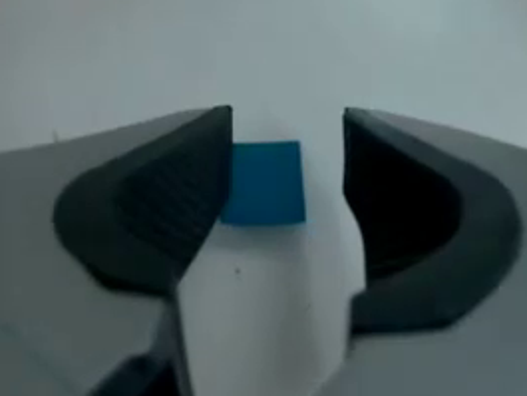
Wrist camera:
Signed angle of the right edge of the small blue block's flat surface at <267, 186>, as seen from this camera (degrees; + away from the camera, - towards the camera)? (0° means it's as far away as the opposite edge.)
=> -8
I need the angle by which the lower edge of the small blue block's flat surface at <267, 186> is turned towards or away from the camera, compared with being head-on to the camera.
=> 3° towards
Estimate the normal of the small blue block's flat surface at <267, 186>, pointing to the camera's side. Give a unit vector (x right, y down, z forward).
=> x=-0.14, y=-0.02, z=-0.99
